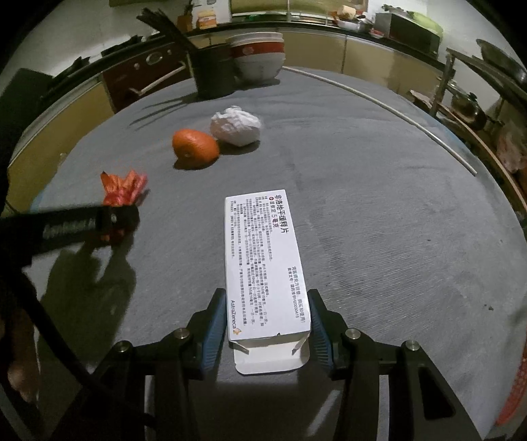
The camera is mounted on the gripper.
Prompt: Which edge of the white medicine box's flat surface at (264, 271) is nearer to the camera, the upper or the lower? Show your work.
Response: Normal (right, down, forward): [-0.05, -0.61, -0.79]
Result: lower

